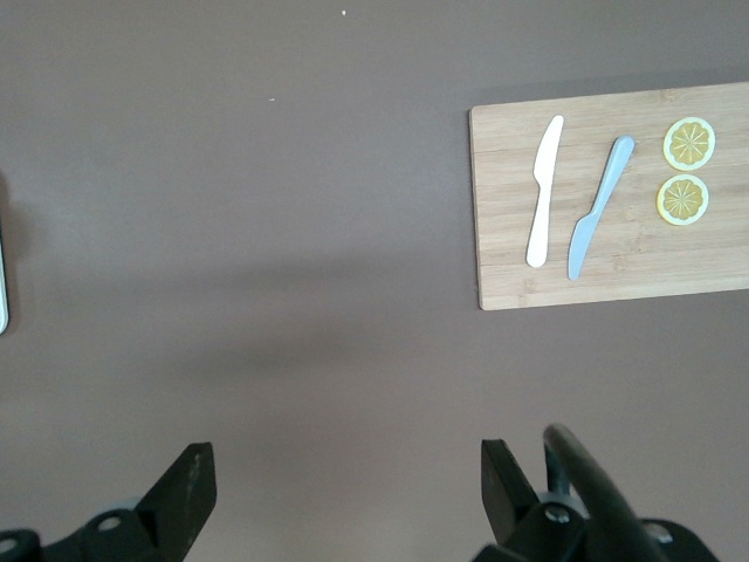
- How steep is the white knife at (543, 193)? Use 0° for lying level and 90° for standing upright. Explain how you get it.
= Ends: upper (551, 115); lower (535, 267)
Axis, lower to upper (right, down, forward): [0.05, -0.99, -0.15]
Up: [-0.02, 0.14, -0.99]
Result: 1°
